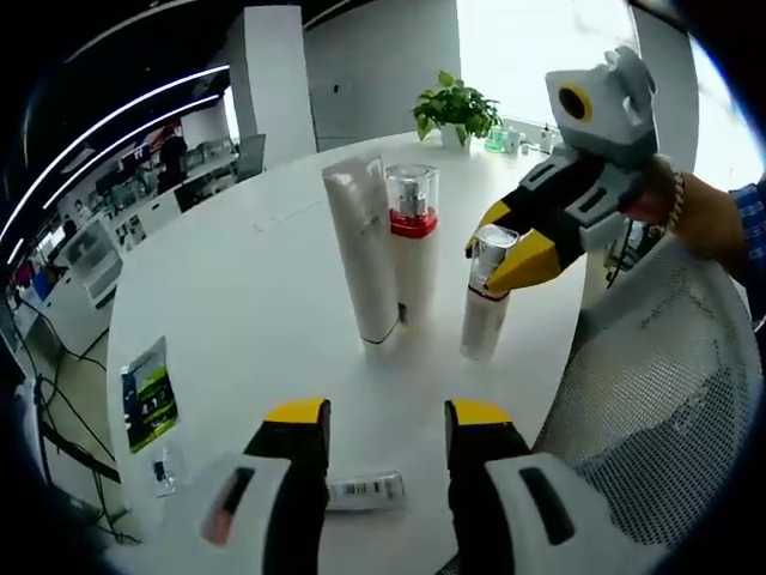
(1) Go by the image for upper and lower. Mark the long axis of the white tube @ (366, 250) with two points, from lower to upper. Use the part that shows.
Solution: (382, 343) and (351, 158)
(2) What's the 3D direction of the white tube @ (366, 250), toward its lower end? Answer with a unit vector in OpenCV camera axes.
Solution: [0.11, 0.76, 0.65]
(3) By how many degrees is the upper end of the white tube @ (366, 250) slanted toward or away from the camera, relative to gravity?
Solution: 1° away
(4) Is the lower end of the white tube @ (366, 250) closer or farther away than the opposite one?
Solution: Farther away
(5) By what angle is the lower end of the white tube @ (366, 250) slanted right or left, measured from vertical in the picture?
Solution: 10° right
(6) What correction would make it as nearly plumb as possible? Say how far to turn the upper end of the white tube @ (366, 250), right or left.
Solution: Turn it 2° right
